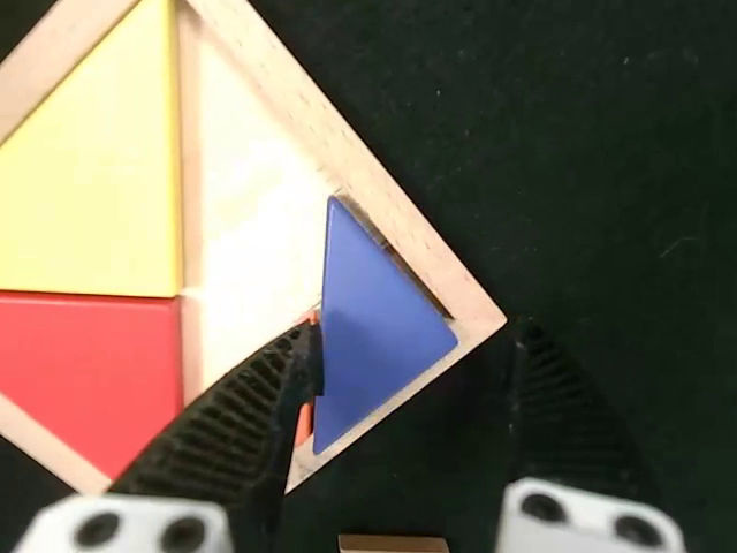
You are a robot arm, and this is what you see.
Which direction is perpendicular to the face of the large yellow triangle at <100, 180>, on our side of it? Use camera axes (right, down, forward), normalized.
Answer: [0.13, 0.33, -0.94]
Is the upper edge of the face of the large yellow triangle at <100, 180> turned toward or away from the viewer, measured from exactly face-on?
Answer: toward
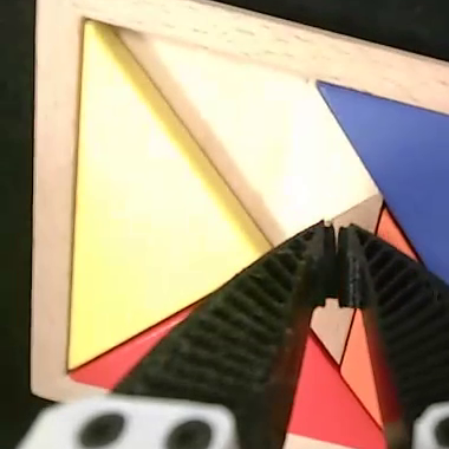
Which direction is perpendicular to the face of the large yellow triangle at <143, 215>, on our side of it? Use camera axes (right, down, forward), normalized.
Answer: [-0.27, 0.42, -0.87]
